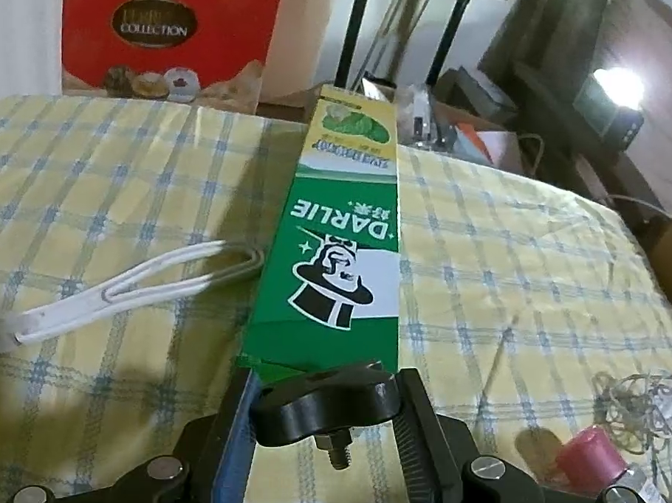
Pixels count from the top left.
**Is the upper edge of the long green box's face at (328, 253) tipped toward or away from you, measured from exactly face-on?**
Away from me

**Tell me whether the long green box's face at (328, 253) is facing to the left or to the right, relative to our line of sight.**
To the right

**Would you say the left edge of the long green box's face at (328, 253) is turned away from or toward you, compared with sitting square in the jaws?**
Toward me

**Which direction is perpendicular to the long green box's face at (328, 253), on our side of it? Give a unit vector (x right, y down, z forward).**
(0.26, -0.70, -0.67)

